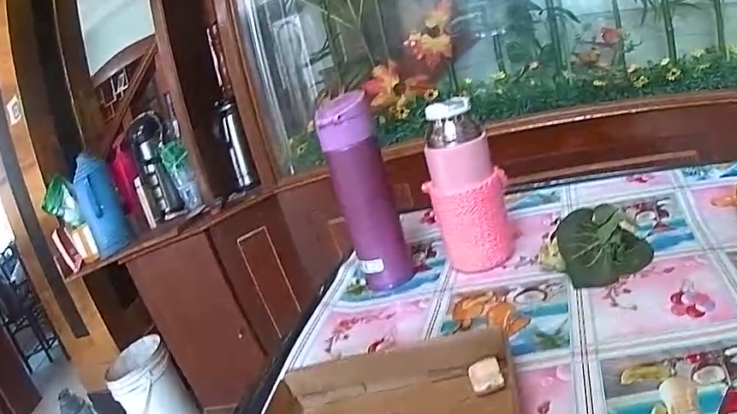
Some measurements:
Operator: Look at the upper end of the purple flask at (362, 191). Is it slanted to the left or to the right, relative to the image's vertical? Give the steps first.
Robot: Ends: upper (337, 94); lower (392, 288)
Result: Left.
